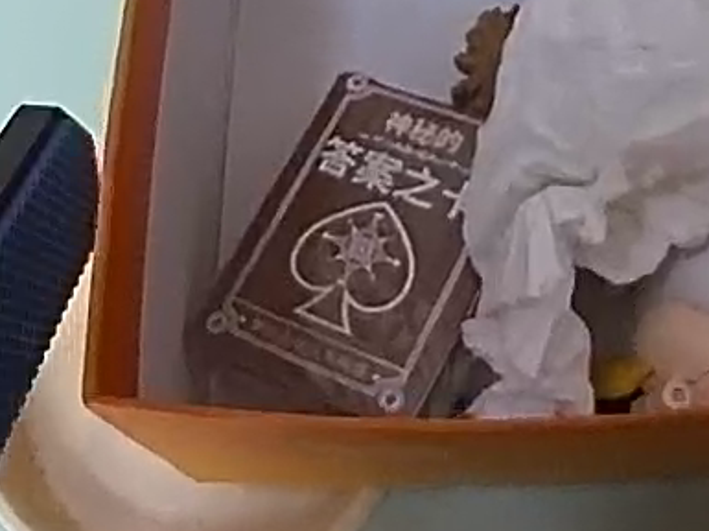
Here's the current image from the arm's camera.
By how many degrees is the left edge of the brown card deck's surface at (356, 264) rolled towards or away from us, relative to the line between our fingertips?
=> away by 8 degrees
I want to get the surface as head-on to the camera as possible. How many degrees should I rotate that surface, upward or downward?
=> turn it down by 24 degrees
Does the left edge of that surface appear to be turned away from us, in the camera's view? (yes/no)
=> yes
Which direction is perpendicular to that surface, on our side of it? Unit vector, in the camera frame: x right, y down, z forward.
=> (-0.20, -0.40, -0.90)
